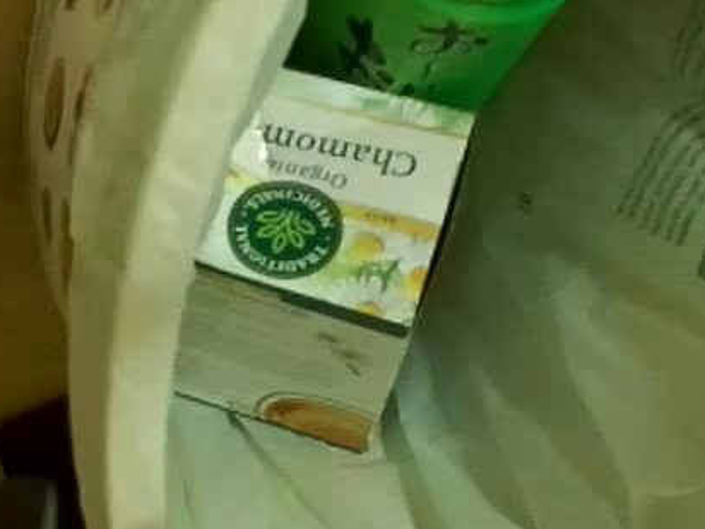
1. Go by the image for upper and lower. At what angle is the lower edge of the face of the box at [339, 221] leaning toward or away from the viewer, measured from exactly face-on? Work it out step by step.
Normal (right, down, forward): [0.08, -0.47, -0.88]
Result: 30° toward
